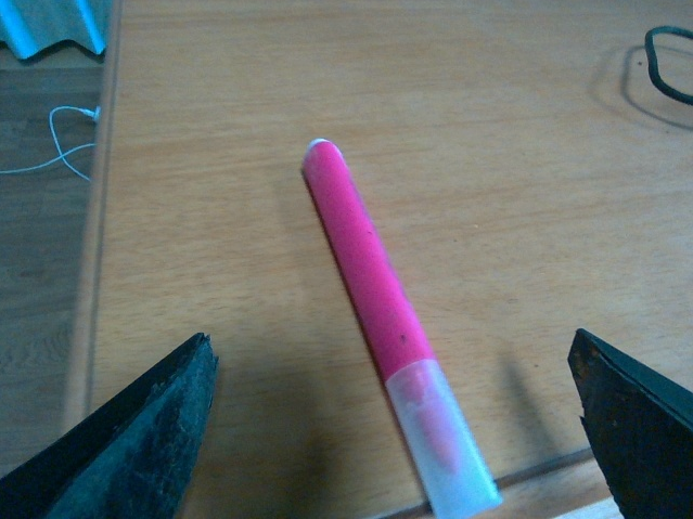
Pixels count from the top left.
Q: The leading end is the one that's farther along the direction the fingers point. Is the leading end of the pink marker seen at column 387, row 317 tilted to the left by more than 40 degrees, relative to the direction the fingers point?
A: No.
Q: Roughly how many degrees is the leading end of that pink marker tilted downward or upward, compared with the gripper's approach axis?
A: 23 degrees up.
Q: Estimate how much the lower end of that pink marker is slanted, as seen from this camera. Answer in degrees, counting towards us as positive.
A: 32
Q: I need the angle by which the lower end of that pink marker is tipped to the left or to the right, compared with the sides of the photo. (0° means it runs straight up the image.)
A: 23 degrees right.
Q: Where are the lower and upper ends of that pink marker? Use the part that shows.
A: column 471, row 516 and column 312, row 141
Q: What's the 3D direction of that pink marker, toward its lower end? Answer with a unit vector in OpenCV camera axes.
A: [0.30, 0.76, -0.58]
